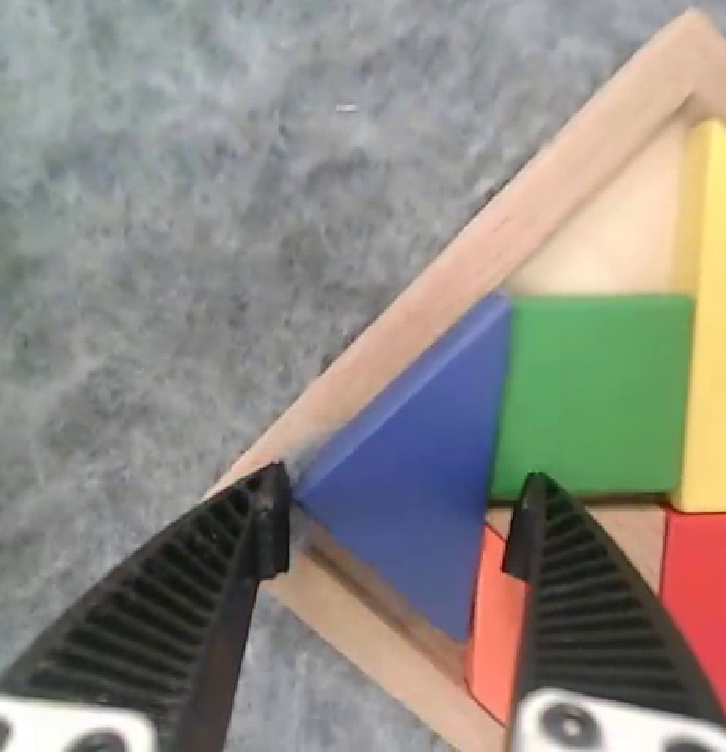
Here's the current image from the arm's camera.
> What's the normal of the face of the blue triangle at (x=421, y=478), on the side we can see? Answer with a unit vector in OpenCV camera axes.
x=0.10, y=0.19, z=-0.98
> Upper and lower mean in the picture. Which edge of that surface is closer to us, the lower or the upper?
Upper.
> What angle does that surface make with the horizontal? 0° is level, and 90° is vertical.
1 degree.
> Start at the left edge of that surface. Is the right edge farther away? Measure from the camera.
Yes.
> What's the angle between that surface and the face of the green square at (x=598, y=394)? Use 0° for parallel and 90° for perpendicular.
1 degree.
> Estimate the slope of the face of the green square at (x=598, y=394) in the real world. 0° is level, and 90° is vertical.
1 degree.
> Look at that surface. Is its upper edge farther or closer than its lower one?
Closer.
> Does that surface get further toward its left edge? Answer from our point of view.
No.
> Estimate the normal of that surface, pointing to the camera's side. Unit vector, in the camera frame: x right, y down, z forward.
x=0.11, y=0.18, z=-0.98
